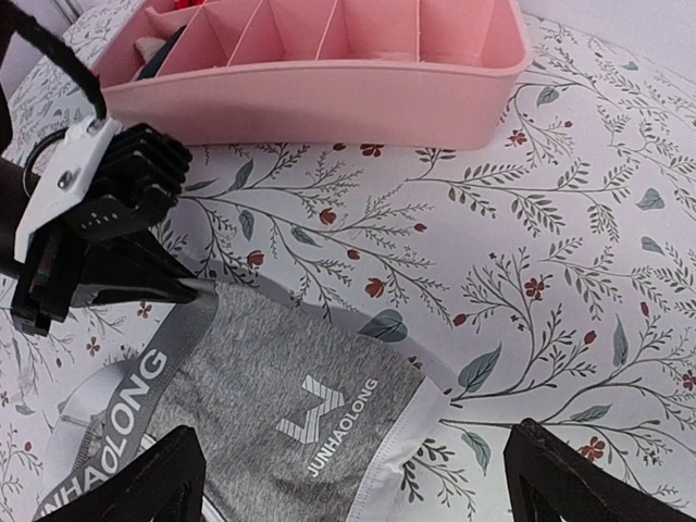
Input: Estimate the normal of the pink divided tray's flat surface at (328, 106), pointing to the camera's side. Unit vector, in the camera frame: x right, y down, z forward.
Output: (-0.12, 0.96, -0.26)
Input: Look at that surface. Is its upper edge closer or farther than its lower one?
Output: Closer
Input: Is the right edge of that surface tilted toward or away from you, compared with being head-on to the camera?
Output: Toward me
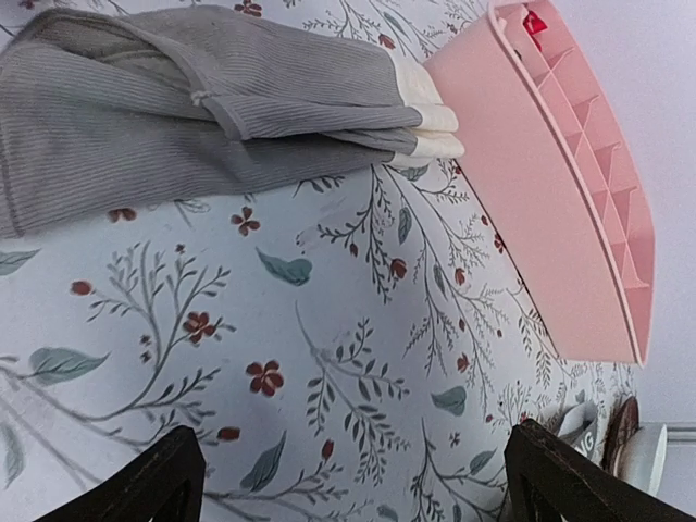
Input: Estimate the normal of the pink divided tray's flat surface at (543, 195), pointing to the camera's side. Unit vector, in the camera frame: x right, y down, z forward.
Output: (-0.66, 0.62, -0.43)
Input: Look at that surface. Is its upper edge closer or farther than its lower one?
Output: Closer
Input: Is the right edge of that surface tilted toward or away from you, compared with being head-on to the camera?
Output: Toward me
